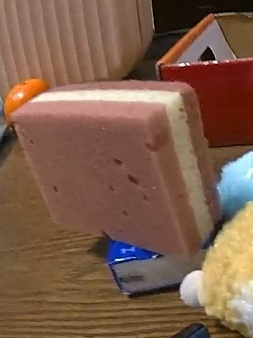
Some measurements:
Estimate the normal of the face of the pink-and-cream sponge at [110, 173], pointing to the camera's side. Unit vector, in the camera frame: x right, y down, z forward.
x=-0.59, y=0.55, z=-0.59
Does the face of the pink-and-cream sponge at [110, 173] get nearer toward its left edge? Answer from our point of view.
no
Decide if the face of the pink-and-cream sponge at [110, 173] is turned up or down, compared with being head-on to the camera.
down
